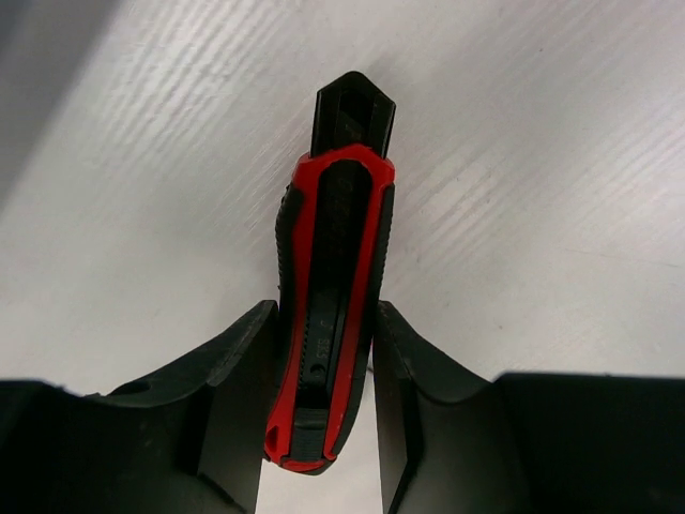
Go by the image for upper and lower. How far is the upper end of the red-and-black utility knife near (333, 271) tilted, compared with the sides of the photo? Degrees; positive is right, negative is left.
5

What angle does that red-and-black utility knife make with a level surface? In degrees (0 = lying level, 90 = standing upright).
8°

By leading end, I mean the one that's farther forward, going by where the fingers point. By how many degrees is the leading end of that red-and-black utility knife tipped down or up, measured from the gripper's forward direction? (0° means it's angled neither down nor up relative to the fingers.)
Up by 62°

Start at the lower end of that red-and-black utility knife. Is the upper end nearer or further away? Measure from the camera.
Nearer

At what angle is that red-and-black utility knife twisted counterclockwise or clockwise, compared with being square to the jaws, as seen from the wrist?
Clockwise by 6°

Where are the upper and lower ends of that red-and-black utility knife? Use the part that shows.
(352, 71) and (315, 474)

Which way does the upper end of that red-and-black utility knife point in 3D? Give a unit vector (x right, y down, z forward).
x=0.09, y=-0.93, z=-0.37

